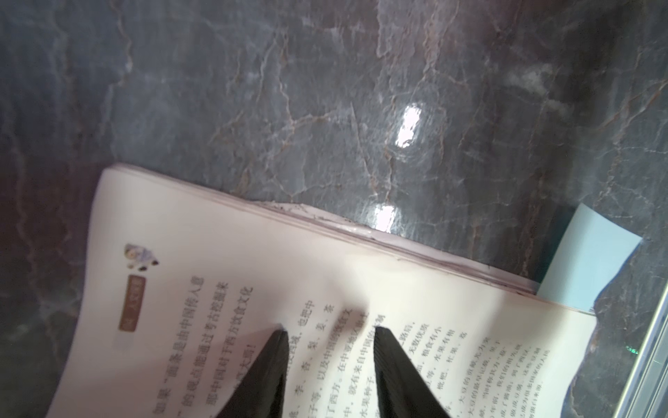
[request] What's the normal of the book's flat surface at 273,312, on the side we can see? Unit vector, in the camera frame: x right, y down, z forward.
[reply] x=0.25, y=0.18, z=-0.95
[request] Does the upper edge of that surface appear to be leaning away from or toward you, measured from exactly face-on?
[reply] Toward me.
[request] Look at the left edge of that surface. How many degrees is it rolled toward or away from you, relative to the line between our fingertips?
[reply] Toward me by 14 degrees.
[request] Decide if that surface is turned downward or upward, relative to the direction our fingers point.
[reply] Upward.
